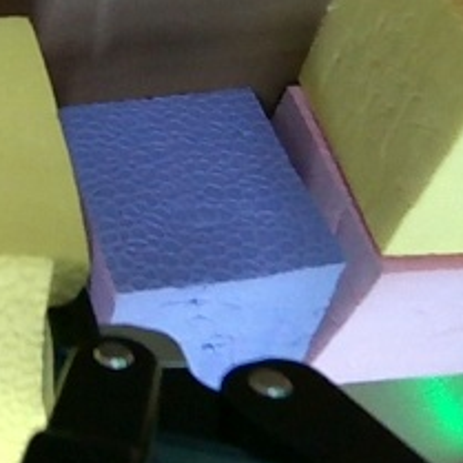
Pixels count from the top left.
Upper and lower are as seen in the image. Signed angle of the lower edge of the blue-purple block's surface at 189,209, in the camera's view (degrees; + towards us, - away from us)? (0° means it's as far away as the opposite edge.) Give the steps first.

Normal (right, down, forward): x=0.22, y=-0.57, z=-0.79
Result: 36

